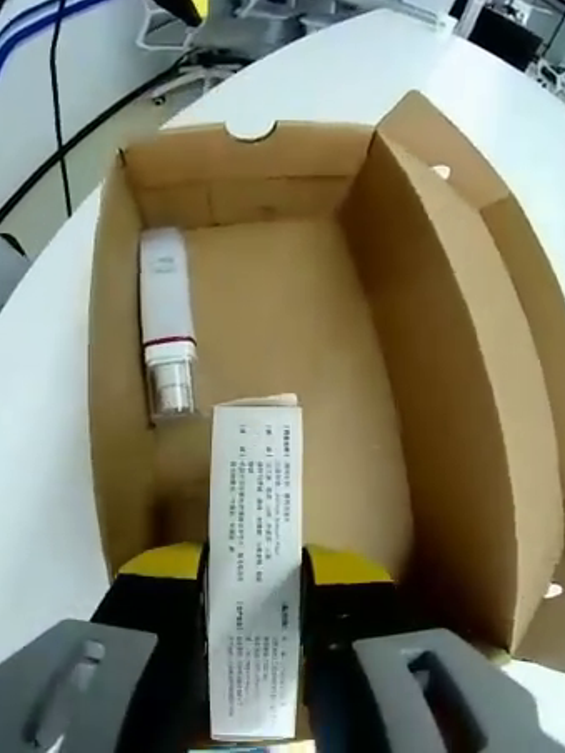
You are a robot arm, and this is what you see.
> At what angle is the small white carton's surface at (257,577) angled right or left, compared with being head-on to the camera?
2° right.
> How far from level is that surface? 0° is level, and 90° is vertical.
7°.
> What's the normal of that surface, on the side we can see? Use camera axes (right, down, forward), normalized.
[0.10, -0.41, -0.91]
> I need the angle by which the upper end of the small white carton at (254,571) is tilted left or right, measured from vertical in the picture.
0°.
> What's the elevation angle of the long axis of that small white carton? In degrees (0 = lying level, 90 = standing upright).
7°.
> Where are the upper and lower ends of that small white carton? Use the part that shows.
(255,394) and (253,742)
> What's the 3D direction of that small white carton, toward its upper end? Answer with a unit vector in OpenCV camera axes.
[-0.03, -0.91, 0.41]
